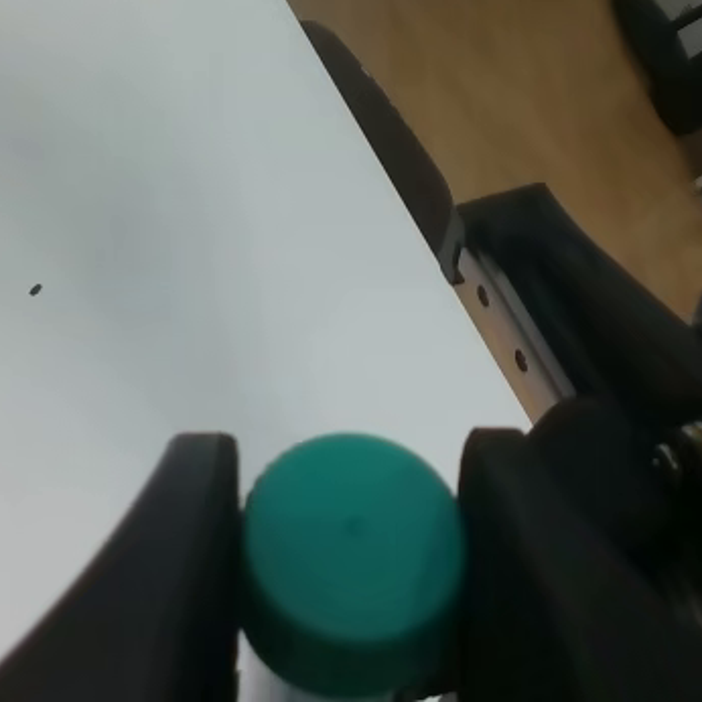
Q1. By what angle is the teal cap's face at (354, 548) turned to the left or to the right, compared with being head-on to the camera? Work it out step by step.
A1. Normal (right, down, forward): x=0.10, y=-0.61, z=-0.79
Result: 7° right.

